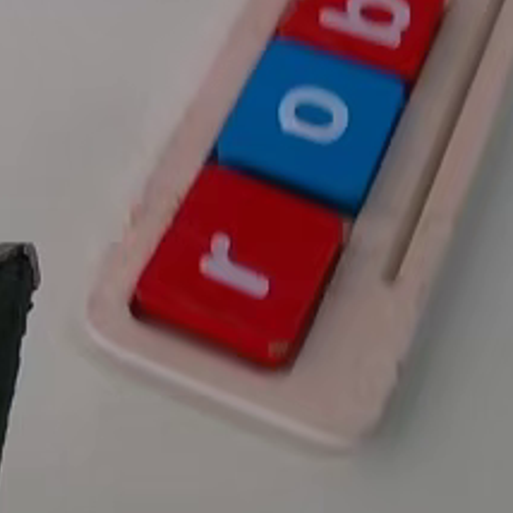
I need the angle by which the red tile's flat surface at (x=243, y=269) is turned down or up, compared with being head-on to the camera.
Up by 24°.
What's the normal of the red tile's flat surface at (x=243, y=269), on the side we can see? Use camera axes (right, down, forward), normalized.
[0.01, -0.43, -0.90]
